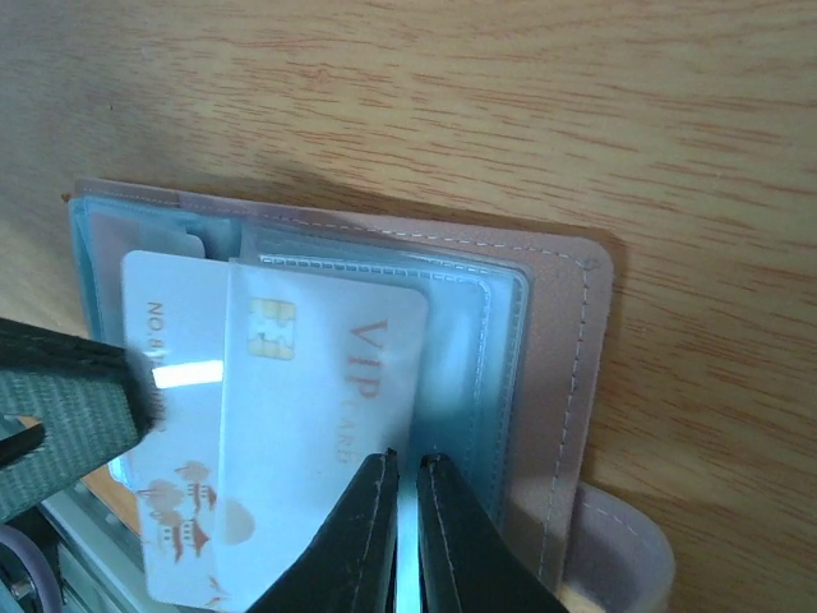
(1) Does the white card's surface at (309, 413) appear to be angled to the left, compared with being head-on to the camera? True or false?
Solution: True.
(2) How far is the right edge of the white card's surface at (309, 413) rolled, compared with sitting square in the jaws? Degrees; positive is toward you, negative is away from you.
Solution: 6
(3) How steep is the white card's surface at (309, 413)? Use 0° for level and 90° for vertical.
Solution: 27°.
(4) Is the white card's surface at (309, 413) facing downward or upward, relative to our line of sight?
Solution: Down.
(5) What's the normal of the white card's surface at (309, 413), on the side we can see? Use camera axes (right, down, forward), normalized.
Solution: (-0.11, 0.24, -0.96)
